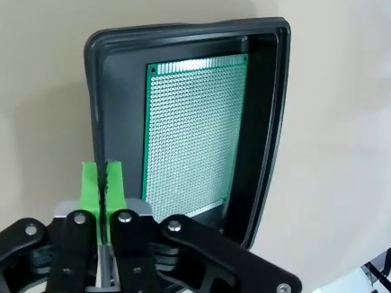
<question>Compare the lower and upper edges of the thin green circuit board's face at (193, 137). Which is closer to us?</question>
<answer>the upper edge</answer>
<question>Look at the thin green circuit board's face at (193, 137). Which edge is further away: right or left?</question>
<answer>the right edge</answer>
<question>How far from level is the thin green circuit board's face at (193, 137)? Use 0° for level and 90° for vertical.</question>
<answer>13°</answer>
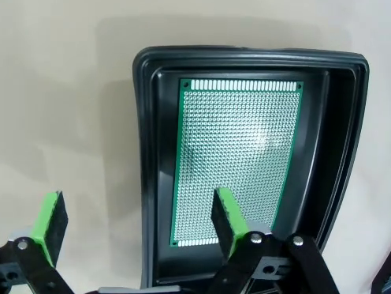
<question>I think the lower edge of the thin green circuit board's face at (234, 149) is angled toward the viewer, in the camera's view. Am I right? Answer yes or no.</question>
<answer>no</answer>
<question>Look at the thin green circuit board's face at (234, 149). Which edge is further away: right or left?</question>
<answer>the right edge</answer>
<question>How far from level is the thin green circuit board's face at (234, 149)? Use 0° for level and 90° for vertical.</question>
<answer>0°</answer>
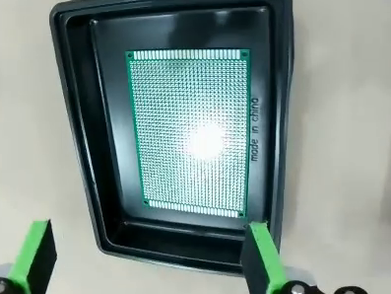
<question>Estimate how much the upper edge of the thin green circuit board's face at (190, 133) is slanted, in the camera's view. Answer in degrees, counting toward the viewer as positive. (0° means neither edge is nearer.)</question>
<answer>25</answer>
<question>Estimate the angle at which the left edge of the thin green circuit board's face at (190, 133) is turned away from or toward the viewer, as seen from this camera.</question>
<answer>15° away from the viewer</answer>
